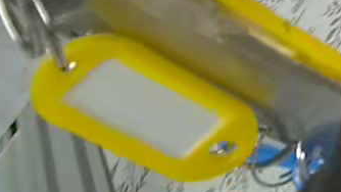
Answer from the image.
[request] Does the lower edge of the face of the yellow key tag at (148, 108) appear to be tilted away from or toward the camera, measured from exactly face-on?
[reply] away
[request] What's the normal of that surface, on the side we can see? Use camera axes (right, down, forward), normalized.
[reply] x=-0.33, y=0.79, z=-0.52
